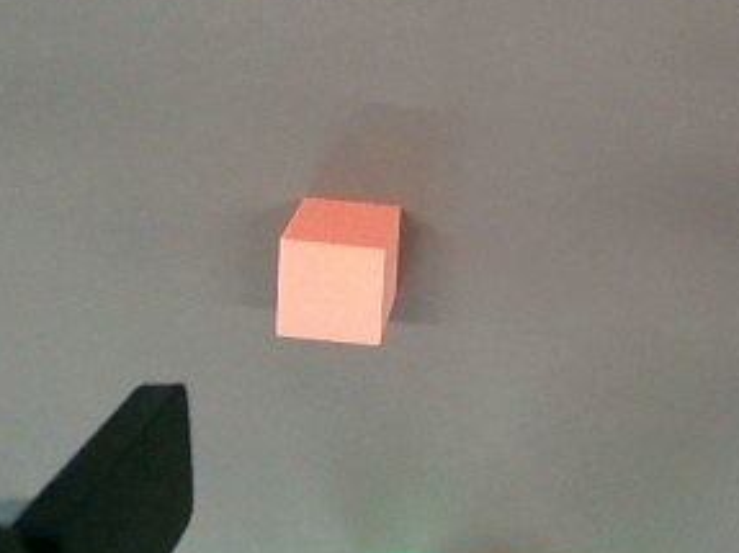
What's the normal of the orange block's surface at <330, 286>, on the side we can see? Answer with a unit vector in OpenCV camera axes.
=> x=-0.14, y=0.45, z=-0.88
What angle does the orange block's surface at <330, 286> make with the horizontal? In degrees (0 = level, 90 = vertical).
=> 2 degrees
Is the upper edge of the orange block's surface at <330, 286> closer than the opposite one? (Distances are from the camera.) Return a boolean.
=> True
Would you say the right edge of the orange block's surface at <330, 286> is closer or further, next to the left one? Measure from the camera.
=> Closer
